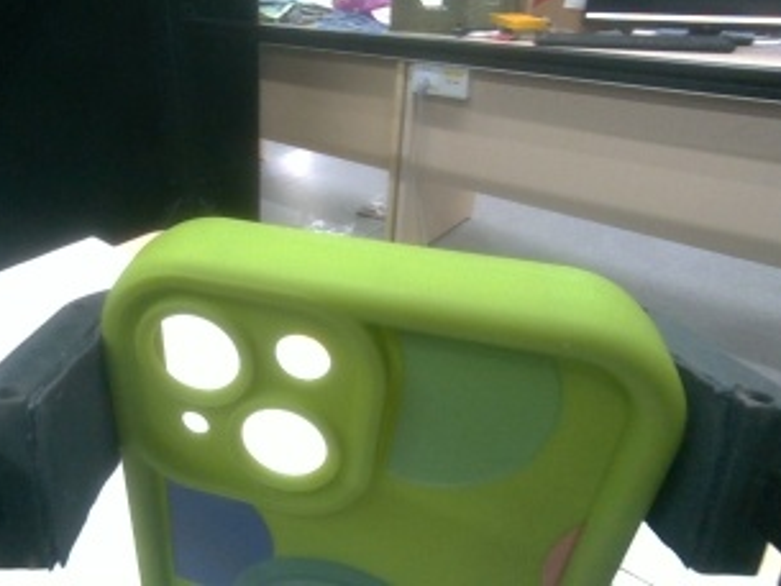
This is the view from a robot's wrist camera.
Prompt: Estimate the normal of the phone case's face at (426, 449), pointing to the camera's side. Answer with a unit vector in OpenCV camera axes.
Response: [-0.05, 0.39, -0.92]

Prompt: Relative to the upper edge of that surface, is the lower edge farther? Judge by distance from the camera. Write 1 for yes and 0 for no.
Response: 1

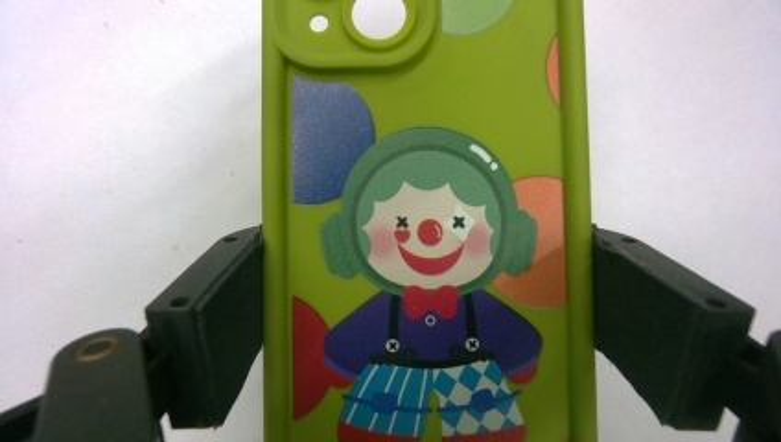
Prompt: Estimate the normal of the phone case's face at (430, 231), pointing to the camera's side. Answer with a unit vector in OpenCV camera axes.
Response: [0.02, -0.01, -1.00]

